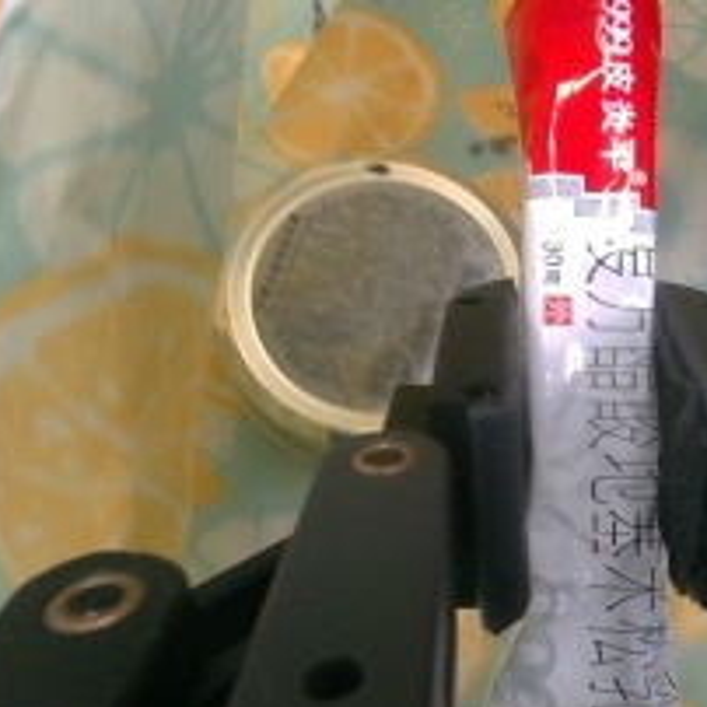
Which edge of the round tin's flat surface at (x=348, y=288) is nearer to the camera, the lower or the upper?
lower
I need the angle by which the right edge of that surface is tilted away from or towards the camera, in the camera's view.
4° towards
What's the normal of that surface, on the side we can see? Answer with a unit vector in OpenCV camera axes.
[-0.07, -0.34, -0.94]
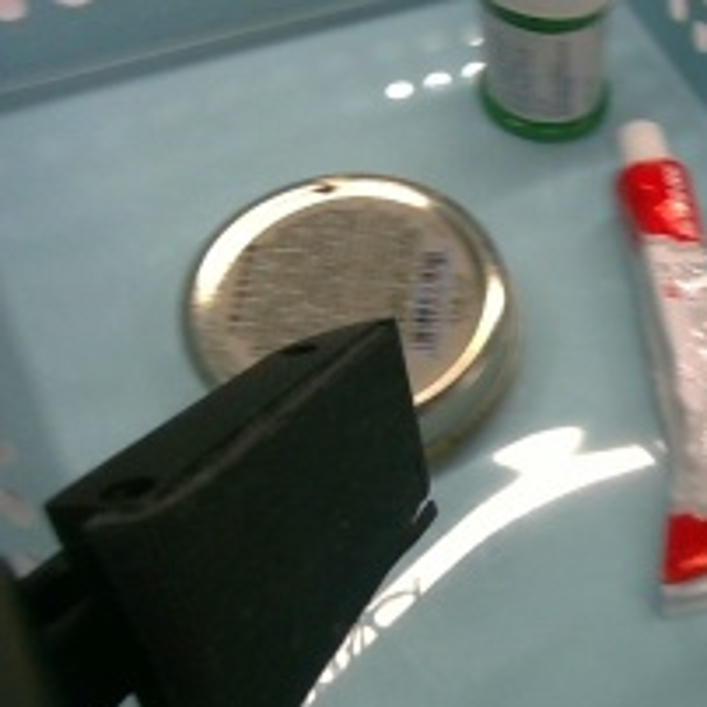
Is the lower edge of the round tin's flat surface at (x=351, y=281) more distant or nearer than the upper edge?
nearer
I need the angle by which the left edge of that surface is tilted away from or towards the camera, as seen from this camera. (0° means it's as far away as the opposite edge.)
15° away
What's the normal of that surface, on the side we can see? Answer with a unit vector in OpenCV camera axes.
[-0.22, -0.44, -0.87]
